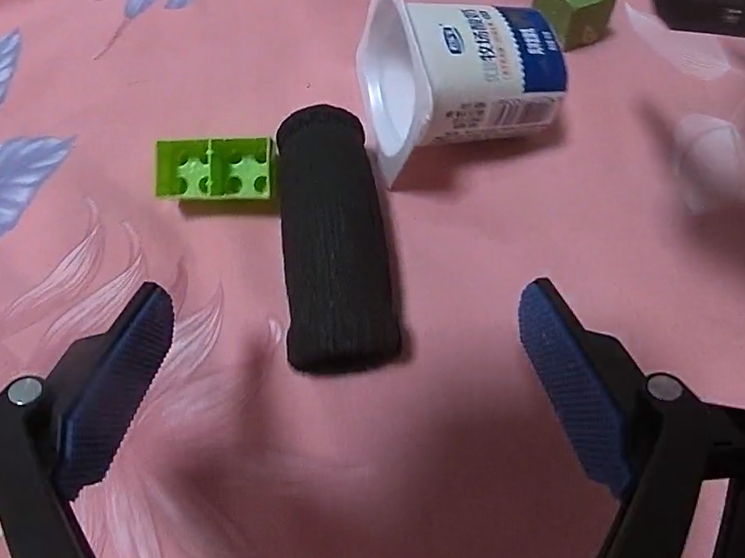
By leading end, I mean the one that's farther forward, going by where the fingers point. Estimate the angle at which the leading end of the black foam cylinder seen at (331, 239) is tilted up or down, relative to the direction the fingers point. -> 44° up
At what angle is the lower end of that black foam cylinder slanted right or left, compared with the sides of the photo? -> 7° right
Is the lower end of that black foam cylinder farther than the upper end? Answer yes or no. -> no
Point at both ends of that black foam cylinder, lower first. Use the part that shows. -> (349, 372) and (315, 105)
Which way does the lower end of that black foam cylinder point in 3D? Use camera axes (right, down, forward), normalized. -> x=0.15, y=0.95, z=-0.28
